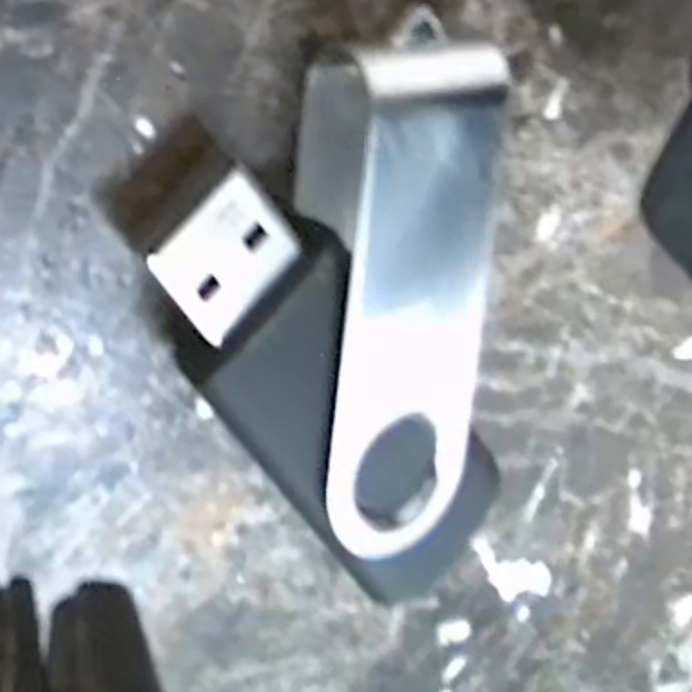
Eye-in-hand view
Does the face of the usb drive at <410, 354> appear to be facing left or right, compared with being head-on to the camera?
Right.
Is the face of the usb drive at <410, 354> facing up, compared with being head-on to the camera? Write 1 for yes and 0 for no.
0
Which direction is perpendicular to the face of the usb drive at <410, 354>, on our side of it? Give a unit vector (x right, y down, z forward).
(0.59, 0.46, -0.66)
